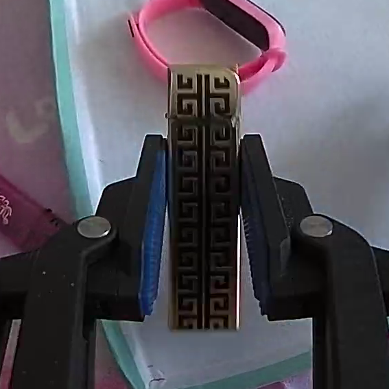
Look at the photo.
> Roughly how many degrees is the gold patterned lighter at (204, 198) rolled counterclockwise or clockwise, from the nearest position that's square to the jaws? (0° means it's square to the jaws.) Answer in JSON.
{"direction": "counterclockwise", "degrees": 1}
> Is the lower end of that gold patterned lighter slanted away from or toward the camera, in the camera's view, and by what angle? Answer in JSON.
{"direction": "away", "degrees": 4}
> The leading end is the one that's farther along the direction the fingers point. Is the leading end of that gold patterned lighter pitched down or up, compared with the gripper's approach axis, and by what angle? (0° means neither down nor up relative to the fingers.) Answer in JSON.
{"direction": "up", "degrees": 57}
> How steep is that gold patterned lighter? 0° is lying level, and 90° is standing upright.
16°
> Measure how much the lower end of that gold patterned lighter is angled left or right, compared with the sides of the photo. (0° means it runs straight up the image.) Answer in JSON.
{"direction": "right", "degrees": 1}
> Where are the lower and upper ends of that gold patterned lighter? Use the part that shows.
(206, 329) and (201, 65)
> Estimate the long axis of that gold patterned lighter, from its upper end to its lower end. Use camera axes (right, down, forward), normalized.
(0.02, 1.00, 0.06)
